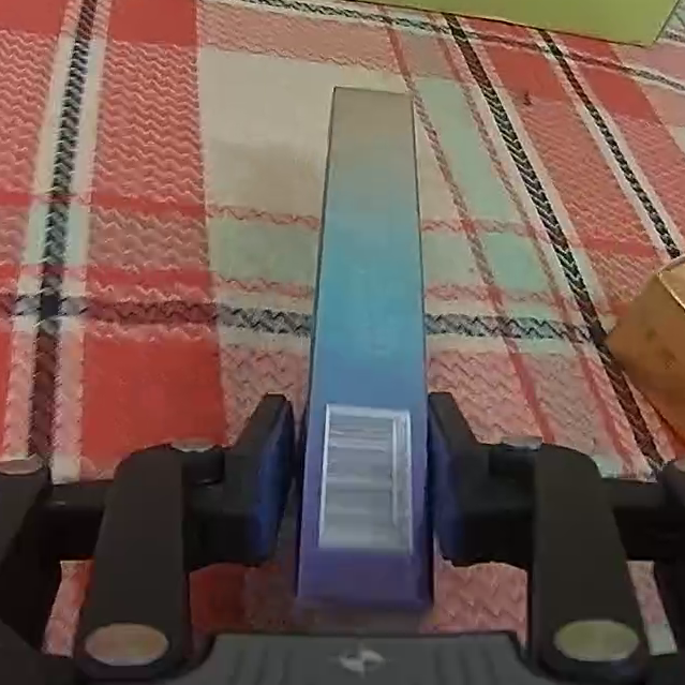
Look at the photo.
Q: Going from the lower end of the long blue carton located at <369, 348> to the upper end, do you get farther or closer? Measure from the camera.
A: Farther
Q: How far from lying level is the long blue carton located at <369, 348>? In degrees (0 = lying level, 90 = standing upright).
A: 2 degrees
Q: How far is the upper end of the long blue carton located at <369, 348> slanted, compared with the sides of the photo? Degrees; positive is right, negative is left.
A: 1
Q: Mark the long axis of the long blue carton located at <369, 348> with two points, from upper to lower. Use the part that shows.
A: <374, 88> and <364, 607>
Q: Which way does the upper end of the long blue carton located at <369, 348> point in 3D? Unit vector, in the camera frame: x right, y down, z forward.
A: (0.04, -0.77, 0.64)
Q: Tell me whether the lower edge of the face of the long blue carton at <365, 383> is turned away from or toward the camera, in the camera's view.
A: Toward the camera
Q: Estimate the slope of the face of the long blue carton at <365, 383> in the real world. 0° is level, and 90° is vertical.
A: 10 degrees
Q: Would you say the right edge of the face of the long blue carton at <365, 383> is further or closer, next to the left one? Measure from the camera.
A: Further
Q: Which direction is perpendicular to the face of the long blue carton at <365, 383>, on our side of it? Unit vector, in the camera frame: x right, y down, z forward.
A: (0.09, -0.64, -0.77)
